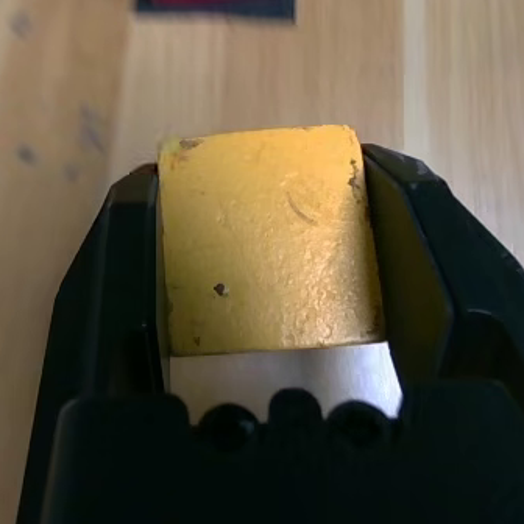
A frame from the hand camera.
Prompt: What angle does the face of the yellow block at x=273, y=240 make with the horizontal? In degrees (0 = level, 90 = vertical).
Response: 4 degrees.

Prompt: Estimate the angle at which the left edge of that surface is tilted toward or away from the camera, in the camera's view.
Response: 2 degrees toward.

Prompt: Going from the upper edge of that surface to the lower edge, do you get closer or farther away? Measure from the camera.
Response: Closer.

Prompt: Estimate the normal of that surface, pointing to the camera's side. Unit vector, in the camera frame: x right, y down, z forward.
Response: x=0.01, y=-0.14, z=-0.99

